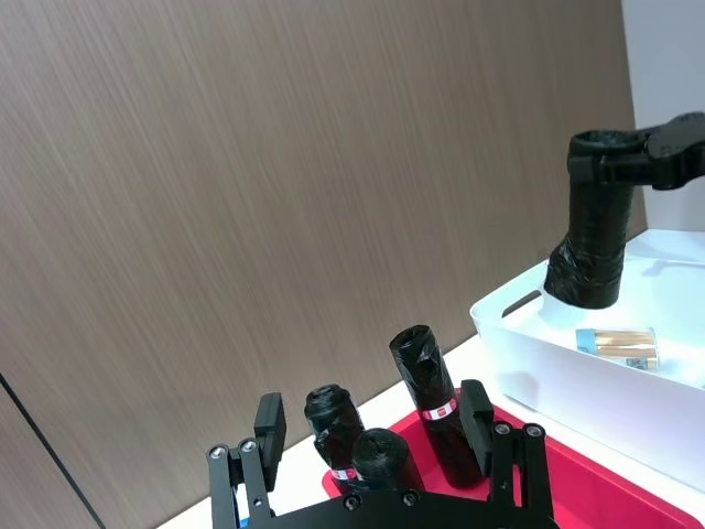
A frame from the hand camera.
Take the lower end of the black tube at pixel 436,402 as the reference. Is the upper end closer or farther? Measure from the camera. closer
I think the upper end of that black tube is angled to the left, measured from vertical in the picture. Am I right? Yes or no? yes
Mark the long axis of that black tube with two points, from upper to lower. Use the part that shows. 409,328 and 466,487
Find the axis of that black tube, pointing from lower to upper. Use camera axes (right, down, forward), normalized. x=-0.35, y=-0.92, z=-0.17
